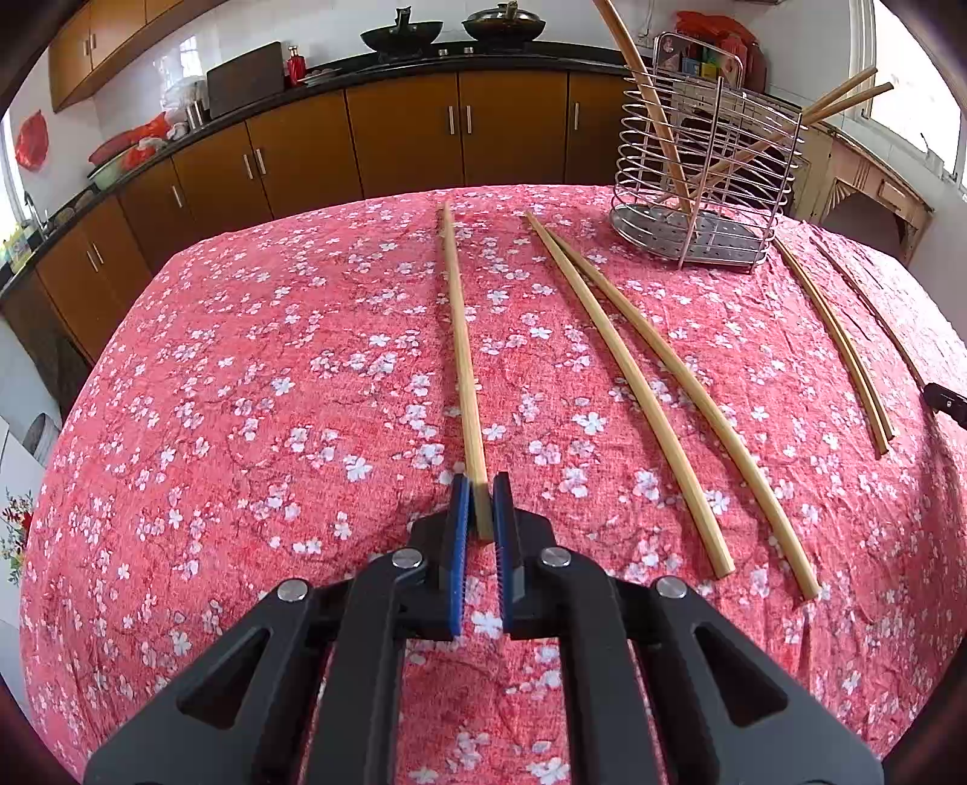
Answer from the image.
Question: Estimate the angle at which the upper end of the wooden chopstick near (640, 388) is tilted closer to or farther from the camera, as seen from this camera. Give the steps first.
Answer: Ends: upper (527, 212); lower (726, 575)
Axis, lower to upper (right, down, forward): [-0.19, -0.76, 0.62]
Result: Farther from the camera by 41°.

